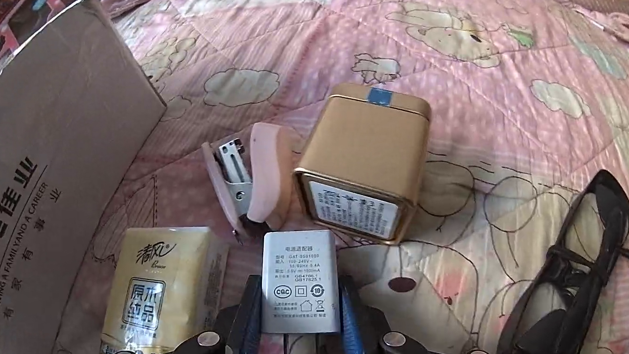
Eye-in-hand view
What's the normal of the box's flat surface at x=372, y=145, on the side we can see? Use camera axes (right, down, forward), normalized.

(-0.14, -0.49, -0.86)

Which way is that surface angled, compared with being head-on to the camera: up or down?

up

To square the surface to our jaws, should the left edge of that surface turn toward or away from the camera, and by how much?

turn it 11° toward the camera

